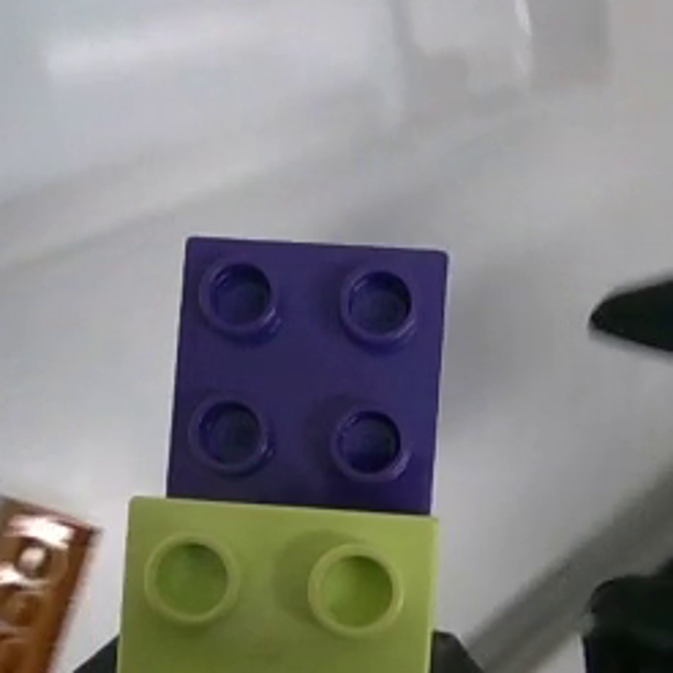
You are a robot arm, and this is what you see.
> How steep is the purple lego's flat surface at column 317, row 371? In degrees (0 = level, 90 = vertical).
49 degrees.
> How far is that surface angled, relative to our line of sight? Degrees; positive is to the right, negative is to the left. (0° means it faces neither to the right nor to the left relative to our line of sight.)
-1
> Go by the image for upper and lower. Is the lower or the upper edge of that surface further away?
Upper.
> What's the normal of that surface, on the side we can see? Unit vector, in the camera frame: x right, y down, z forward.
[0.00, -0.26, -0.97]
